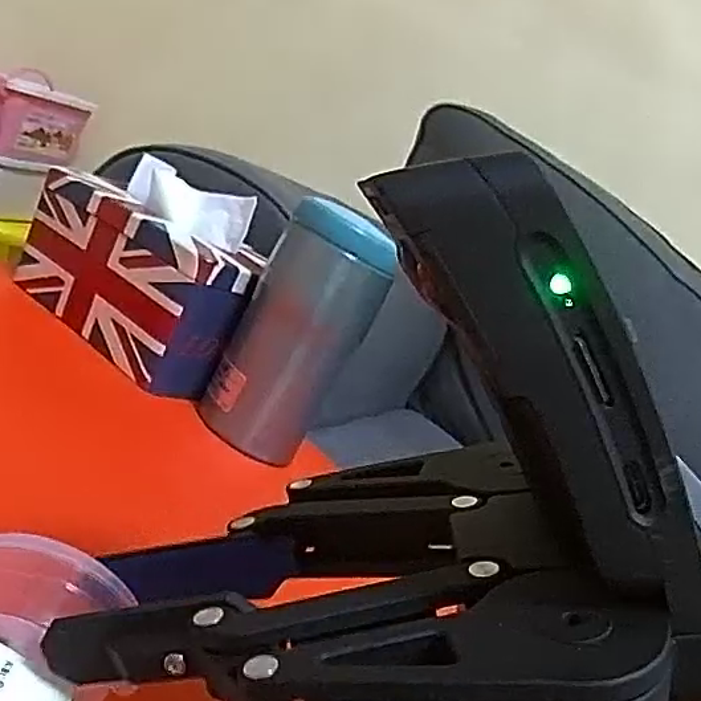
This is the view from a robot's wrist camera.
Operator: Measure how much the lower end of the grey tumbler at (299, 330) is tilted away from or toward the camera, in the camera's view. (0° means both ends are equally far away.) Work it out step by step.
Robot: Ends: lower (236, 448); upper (358, 212)
Axis, upper to lower (right, down, forward): (-0.51, 0.84, 0.18)
Result: Away by 11°.
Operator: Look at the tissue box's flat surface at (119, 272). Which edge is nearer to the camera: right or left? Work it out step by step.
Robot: Normal (right, down, forward): (-0.52, -0.11, -0.85)
Result: Right.
